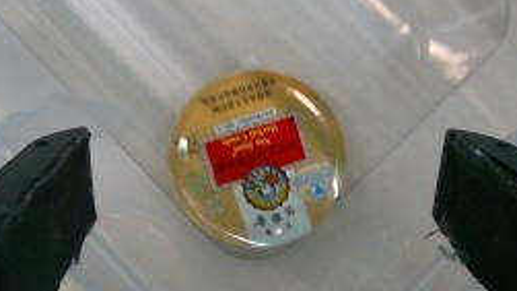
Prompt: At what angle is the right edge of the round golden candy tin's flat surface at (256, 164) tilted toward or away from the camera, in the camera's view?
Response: 2° away from the camera

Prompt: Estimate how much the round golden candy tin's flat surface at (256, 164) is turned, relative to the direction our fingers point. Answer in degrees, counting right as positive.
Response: -2

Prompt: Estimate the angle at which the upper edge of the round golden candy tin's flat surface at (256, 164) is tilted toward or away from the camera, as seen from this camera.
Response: 5° toward the camera

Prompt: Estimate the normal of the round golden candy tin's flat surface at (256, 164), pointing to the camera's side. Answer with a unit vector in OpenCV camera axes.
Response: x=0.05, y=0.04, z=-1.00

